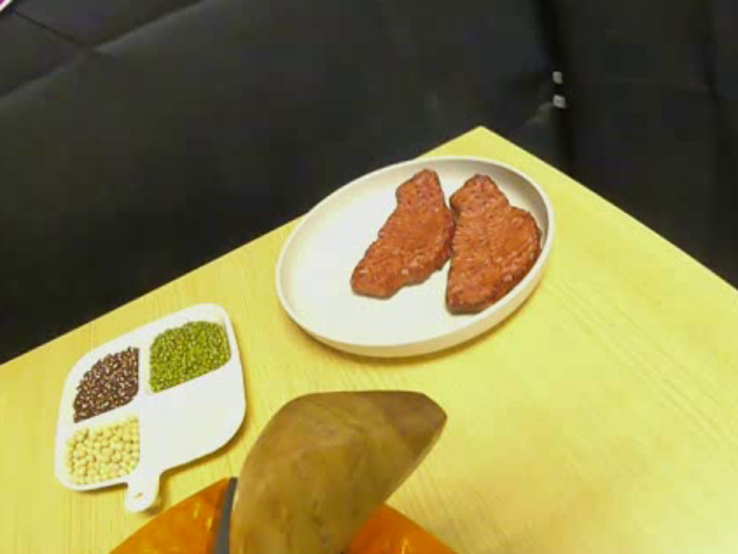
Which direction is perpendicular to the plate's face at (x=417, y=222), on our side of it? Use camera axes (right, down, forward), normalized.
(-0.46, -0.60, -0.66)
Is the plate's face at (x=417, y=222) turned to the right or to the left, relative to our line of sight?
To the left.
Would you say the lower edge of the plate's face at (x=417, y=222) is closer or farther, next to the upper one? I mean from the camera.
Closer.
